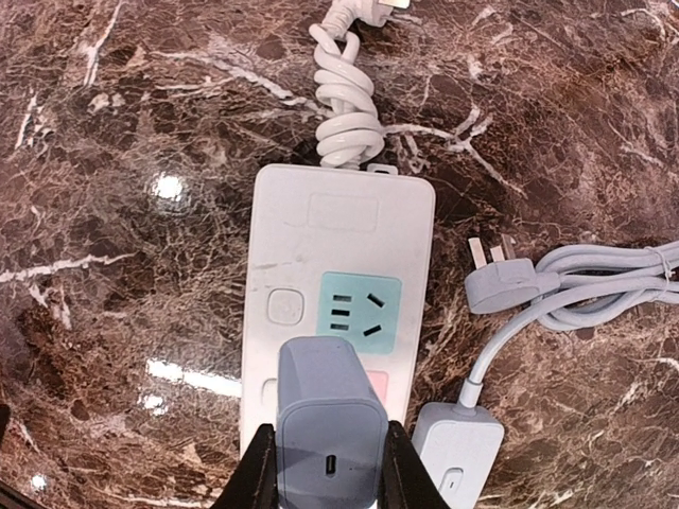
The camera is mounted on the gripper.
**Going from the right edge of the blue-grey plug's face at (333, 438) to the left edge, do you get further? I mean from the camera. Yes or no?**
no

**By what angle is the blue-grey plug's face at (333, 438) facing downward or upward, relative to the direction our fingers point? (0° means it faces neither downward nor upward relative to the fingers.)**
22 deg upward

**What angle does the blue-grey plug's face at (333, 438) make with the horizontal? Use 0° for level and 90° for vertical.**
8 deg

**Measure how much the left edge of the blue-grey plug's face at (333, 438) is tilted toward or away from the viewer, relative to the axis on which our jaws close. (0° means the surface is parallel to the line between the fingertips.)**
8 deg toward the viewer

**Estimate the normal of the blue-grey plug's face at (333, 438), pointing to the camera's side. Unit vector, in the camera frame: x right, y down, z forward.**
(0.15, 0.06, -0.99)

